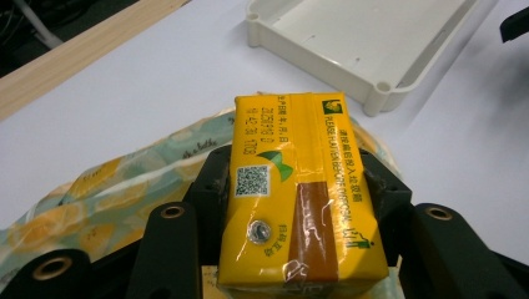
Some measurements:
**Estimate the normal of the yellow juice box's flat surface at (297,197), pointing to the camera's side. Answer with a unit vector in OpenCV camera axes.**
x=0.01, y=-0.56, z=-0.83

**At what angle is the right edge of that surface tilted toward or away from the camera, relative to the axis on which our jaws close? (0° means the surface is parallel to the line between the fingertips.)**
0°

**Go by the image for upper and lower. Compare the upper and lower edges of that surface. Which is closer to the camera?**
Lower

